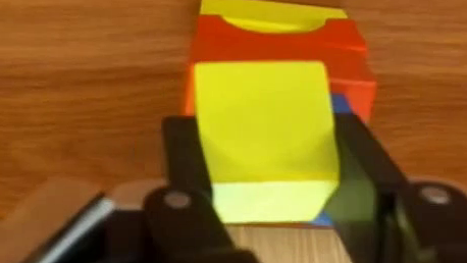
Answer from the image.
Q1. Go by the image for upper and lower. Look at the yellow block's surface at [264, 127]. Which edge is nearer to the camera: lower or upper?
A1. Lower

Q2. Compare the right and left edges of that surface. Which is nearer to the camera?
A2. Left

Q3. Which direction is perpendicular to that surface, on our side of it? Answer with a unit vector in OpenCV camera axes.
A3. (0.09, -0.56, -0.82)

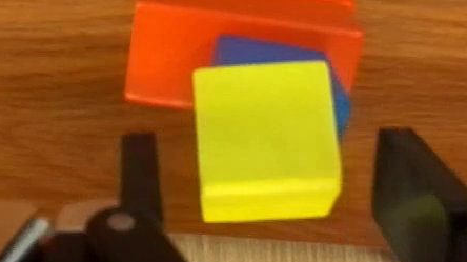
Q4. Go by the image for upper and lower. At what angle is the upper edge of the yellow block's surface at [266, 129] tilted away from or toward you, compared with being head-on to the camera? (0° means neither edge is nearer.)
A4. Away by 22 deg

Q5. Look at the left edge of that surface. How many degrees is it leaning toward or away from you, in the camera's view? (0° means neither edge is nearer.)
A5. Toward by 3 deg

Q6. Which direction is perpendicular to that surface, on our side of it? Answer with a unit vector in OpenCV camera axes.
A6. (0.01, -0.38, -0.93)

